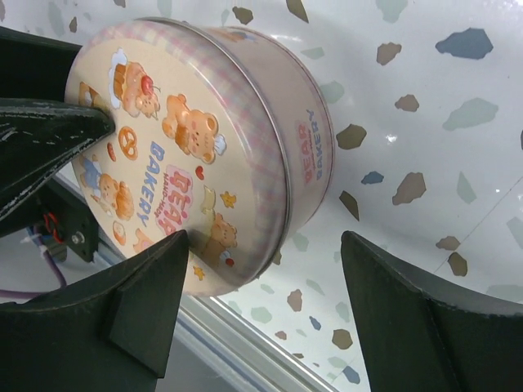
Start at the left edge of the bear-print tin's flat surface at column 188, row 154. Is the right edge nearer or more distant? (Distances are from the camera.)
nearer
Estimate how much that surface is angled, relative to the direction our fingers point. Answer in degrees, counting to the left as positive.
33
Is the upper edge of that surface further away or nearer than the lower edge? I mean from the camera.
nearer
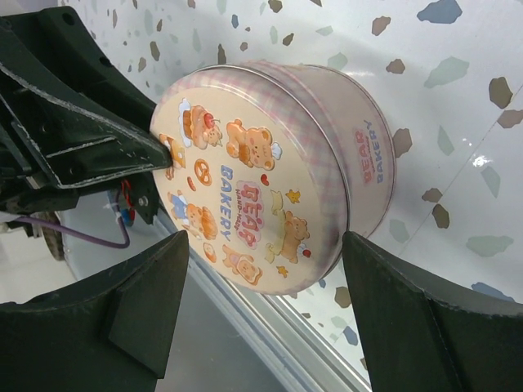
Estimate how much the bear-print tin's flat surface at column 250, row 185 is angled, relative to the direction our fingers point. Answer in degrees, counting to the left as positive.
38
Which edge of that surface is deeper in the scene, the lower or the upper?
lower
